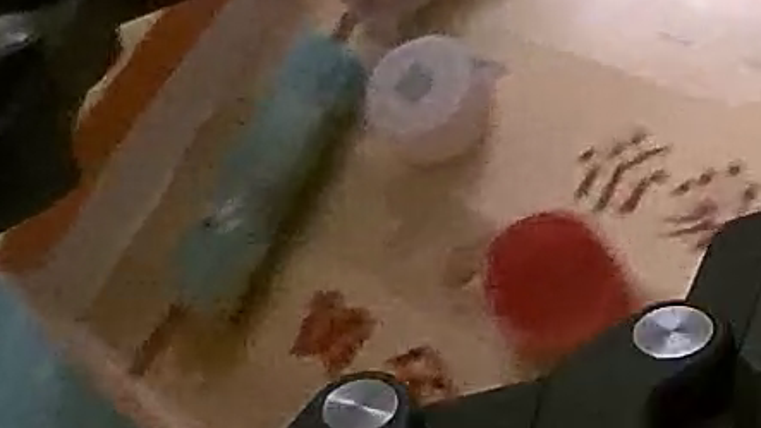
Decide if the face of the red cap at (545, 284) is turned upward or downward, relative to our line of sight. Up
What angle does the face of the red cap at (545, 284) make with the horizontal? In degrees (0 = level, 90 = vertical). 13°
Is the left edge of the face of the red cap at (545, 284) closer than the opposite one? No
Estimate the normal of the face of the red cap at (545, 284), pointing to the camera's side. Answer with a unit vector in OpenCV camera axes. (-0.55, -0.28, -0.79)
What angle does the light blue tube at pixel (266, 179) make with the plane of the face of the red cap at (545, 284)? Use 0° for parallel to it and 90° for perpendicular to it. 9°
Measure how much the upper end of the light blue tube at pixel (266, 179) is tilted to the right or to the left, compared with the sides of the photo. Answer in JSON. {"direction": "right", "degrees": 28}
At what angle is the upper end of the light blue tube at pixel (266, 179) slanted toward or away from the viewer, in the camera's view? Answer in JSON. {"direction": "away", "degrees": 8}
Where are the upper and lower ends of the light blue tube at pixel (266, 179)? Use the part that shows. (345, 39) and (197, 322)
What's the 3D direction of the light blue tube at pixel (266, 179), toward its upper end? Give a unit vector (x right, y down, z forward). (0.47, -0.86, 0.18)
